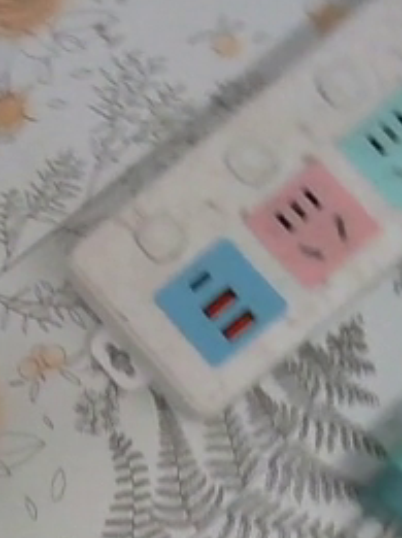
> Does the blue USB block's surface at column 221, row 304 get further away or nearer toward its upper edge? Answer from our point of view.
Further away
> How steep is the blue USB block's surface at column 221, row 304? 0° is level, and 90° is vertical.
1°
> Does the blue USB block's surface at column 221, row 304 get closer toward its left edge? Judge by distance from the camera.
Yes
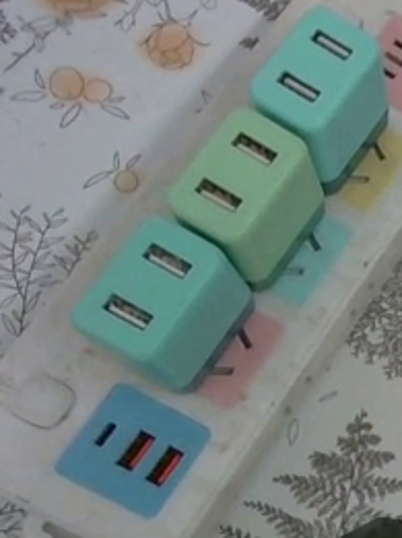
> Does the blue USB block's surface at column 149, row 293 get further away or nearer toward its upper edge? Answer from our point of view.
Further away
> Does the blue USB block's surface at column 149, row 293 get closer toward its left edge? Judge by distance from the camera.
No
